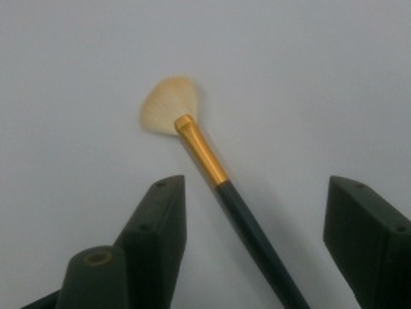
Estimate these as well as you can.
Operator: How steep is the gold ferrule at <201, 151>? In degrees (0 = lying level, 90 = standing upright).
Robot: 2 degrees
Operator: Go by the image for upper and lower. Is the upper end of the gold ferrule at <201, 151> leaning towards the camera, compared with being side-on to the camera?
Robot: no
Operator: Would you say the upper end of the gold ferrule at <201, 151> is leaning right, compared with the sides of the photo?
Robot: no
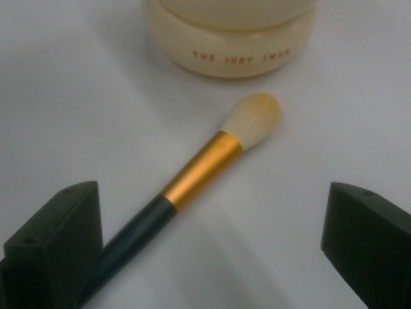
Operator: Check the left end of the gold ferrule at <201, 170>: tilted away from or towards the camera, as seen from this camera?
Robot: towards the camera
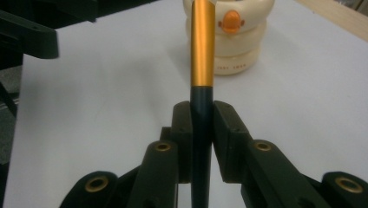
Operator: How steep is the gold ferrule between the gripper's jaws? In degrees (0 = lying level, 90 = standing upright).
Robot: 37 degrees
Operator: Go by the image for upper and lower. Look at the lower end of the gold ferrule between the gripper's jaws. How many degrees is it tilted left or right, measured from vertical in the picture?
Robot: 2 degrees left
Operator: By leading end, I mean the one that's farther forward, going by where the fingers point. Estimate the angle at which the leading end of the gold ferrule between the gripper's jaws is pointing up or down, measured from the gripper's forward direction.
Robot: 74 degrees up
